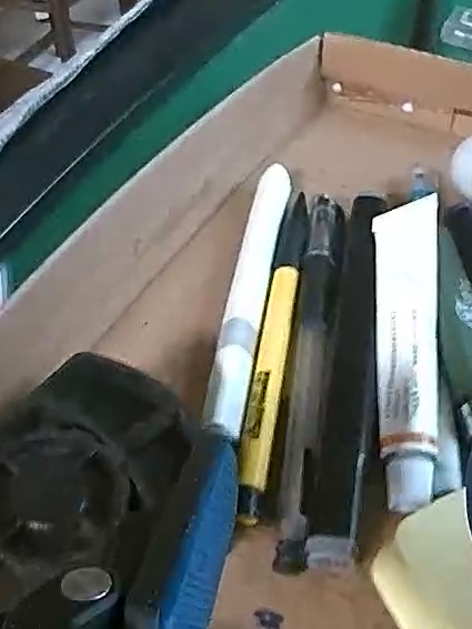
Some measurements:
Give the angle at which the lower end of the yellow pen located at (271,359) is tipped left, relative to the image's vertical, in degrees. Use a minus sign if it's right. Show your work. Ends: lower (245,524); upper (300,193)
Result: 9
